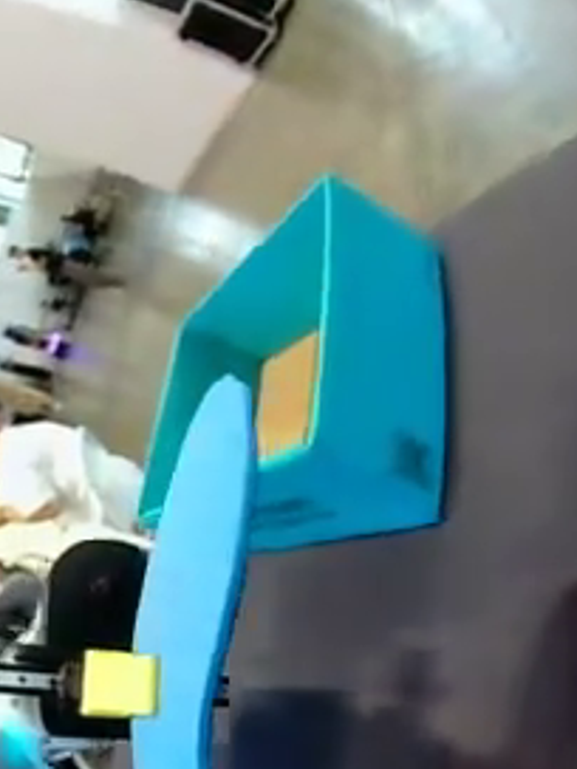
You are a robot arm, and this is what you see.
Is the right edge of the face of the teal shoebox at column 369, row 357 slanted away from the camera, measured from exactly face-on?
yes
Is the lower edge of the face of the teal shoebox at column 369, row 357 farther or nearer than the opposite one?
nearer
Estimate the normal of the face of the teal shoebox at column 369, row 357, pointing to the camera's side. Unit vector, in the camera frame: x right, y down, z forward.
(0.56, -0.34, -0.75)
